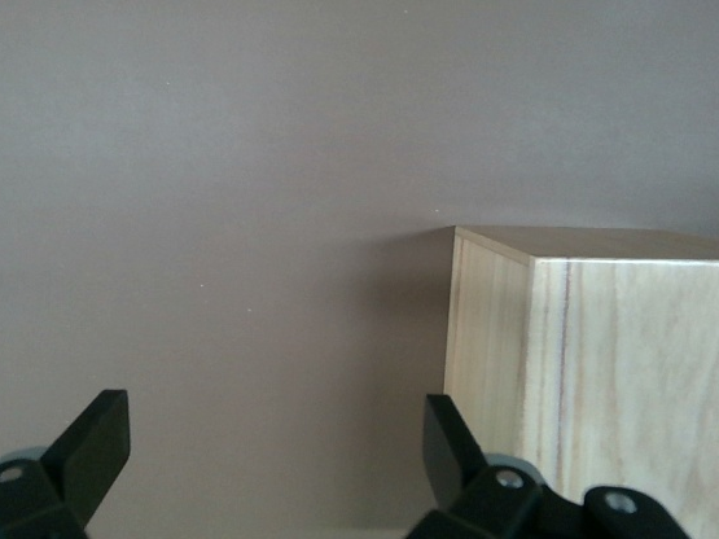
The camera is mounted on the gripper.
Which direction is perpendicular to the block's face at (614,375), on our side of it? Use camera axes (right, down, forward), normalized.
[0.12, 0.20, -0.97]
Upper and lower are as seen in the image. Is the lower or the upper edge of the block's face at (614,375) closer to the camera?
the upper edge
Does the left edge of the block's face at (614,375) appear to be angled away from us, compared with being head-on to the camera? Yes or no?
no
